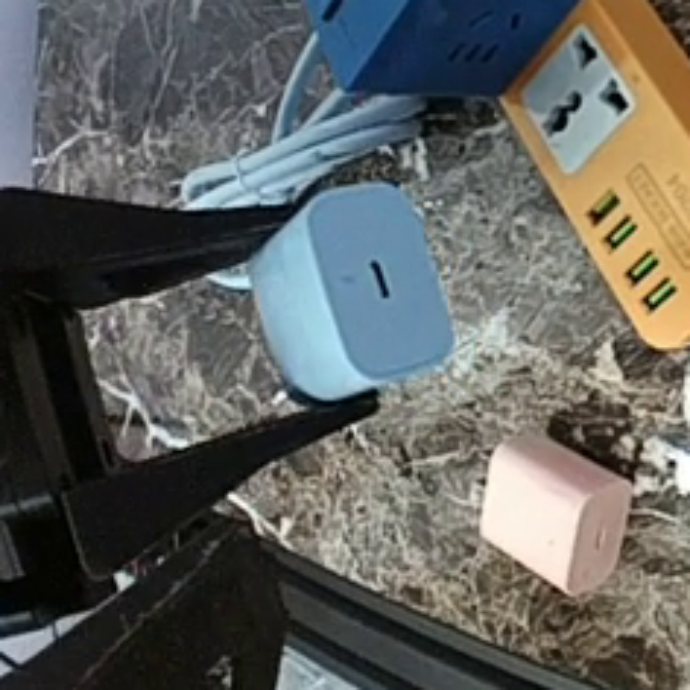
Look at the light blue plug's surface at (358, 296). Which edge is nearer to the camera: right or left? Left.
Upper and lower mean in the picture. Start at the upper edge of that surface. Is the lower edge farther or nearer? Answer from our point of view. Nearer.
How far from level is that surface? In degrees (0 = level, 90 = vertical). 78°.
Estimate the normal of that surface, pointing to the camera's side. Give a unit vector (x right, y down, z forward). x=0.37, y=-0.19, z=-0.91
